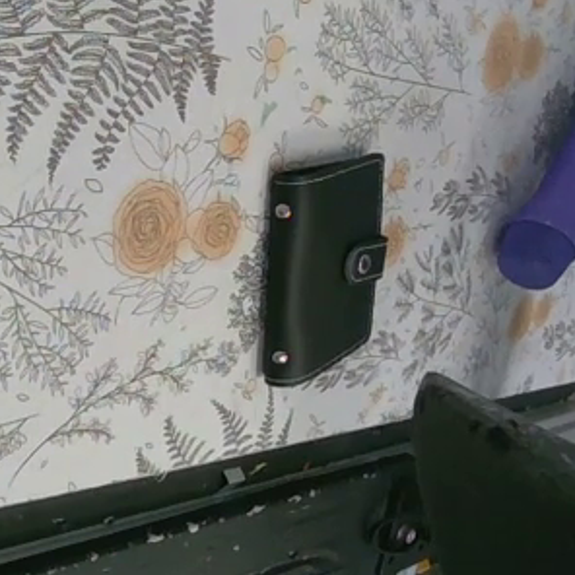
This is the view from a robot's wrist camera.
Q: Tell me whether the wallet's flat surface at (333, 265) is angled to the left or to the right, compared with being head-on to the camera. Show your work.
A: Normal (right, down, forward): [0.81, 0.23, -0.55]
Result: right
